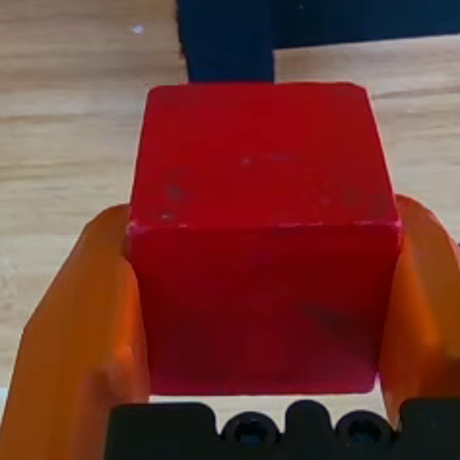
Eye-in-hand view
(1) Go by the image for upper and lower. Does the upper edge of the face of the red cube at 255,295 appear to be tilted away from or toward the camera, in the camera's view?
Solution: toward
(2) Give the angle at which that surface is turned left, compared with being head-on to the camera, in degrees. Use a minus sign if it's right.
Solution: -2
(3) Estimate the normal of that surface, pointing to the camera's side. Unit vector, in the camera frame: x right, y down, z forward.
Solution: (0.00, 0.63, -0.78)
